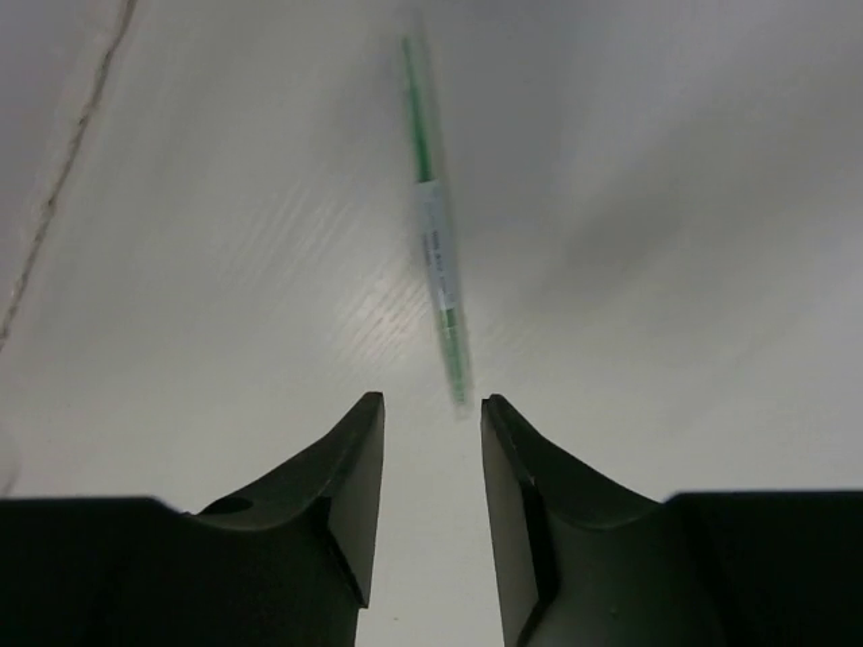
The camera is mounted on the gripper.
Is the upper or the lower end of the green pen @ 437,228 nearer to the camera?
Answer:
The upper end
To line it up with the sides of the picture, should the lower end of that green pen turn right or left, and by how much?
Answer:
Turn it 8° left
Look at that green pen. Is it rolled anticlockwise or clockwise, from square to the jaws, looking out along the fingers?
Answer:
Anticlockwise
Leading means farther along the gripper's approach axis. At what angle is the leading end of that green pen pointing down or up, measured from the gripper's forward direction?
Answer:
64° up
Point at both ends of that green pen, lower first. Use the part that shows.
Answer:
461,405 and 409,29
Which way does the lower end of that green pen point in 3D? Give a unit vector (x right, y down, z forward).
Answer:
(0.14, 0.91, 0.38)
